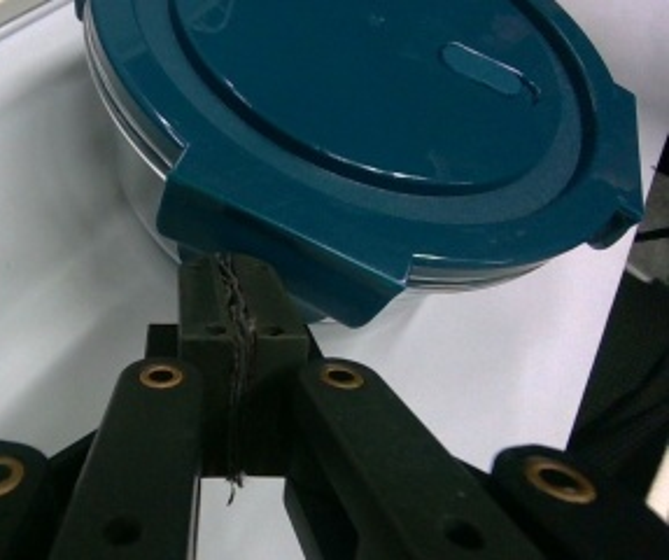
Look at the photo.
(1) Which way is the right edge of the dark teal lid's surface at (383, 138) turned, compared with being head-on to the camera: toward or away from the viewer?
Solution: away from the viewer
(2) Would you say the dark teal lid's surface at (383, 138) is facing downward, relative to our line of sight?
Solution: no
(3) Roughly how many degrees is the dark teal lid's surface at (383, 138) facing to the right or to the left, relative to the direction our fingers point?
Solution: to the right by 13 degrees
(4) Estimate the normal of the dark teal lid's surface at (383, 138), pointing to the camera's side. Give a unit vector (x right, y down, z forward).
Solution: (0.42, -0.43, -0.80)
